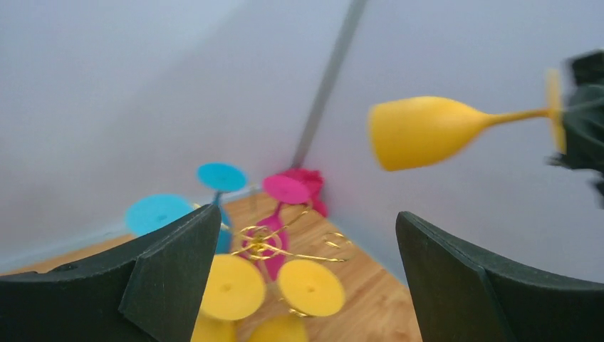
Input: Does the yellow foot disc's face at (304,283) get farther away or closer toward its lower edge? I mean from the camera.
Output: closer
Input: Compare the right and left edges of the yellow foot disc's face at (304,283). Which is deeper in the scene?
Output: right
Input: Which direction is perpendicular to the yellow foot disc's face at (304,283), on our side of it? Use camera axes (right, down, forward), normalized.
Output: (0.34, -0.81, -0.47)
